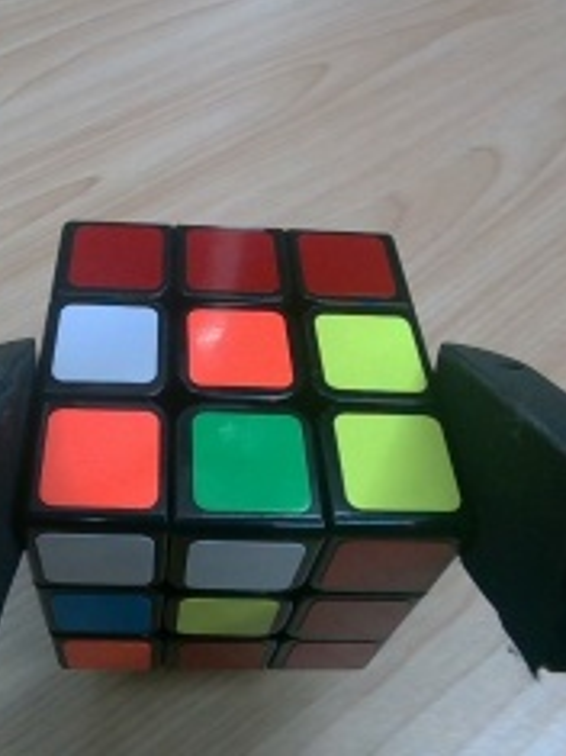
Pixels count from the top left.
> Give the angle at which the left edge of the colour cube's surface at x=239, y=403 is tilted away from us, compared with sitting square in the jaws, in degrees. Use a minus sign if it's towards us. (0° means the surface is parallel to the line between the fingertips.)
-3
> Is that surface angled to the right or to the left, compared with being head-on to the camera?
to the right
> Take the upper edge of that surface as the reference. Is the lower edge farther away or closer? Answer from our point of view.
closer
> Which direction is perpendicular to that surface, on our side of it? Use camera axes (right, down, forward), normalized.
x=0.18, y=-0.54, z=-0.82
